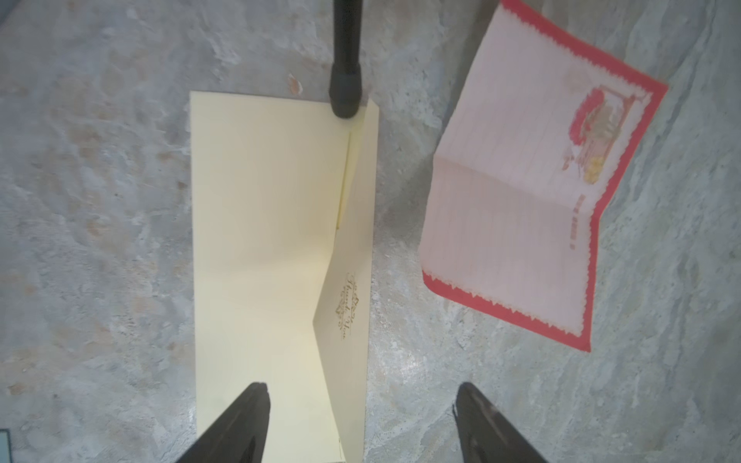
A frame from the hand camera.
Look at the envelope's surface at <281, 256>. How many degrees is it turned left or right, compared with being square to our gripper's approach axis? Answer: Right by 5°
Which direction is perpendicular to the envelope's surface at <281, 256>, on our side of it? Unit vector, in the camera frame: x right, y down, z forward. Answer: [0.12, 0.05, -0.99]
